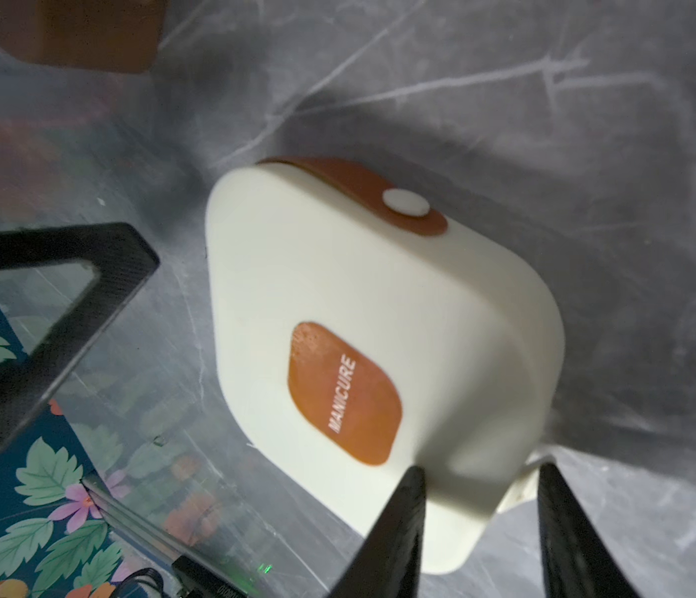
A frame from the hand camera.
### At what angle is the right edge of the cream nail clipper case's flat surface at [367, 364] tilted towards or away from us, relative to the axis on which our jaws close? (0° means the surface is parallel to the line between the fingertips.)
22 degrees towards us.

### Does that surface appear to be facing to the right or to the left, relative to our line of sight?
To the left.

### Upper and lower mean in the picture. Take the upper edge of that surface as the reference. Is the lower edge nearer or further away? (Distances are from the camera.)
Further away.

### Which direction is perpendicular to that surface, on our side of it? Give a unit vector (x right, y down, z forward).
(-0.63, 0.37, -0.68)

